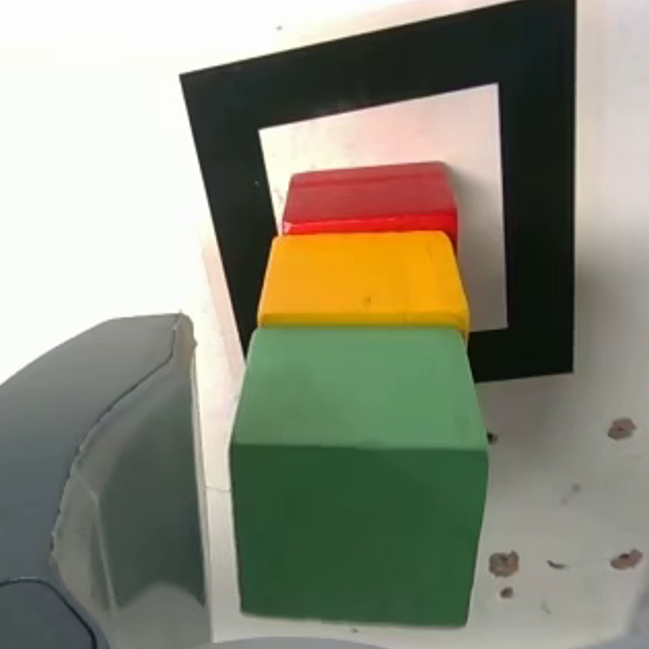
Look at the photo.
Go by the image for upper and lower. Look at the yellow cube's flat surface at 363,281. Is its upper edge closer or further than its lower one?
further
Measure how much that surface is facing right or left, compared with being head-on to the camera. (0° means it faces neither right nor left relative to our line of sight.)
4 degrees left
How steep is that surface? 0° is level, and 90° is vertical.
87 degrees
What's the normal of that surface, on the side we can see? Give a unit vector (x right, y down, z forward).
x=-0.05, y=-0.86, z=-0.51
